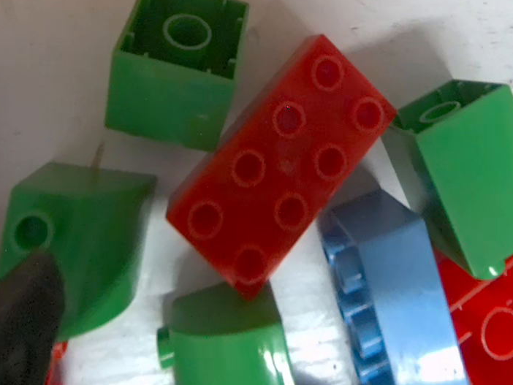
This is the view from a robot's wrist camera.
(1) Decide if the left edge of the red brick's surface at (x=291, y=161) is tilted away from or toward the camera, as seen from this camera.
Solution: Toward the camera.
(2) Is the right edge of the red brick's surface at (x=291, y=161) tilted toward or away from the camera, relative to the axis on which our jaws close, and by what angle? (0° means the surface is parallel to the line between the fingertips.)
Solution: Away from the camera by 10°.
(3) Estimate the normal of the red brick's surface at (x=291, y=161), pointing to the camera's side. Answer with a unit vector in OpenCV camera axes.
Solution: x=0.12, y=0.23, z=-0.96
